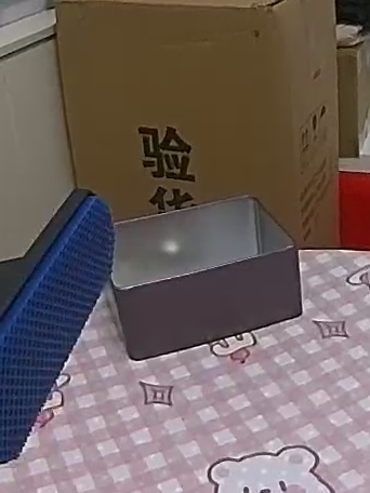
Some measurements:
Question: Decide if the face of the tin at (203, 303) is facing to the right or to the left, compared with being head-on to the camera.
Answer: right

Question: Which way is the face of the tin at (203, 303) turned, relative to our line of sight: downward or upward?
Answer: down

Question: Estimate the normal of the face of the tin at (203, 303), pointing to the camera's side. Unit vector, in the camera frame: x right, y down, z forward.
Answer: (0.28, 0.47, -0.84)

